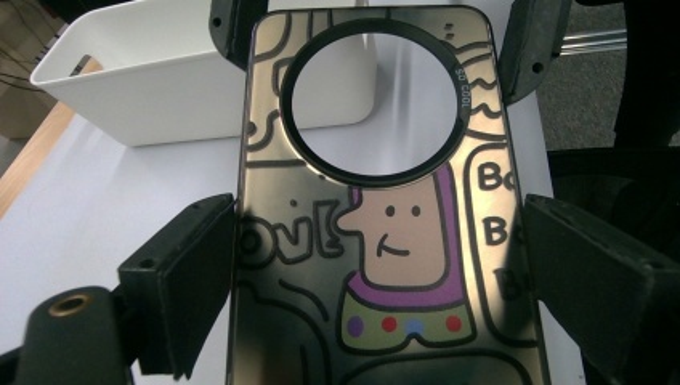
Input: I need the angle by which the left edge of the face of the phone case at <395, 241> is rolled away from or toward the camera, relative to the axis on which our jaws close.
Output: 2 degrees away
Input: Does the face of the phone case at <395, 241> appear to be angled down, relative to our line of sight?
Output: no
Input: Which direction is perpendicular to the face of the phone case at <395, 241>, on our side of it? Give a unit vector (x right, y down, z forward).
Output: (-0.04, -0.30, -0.95)
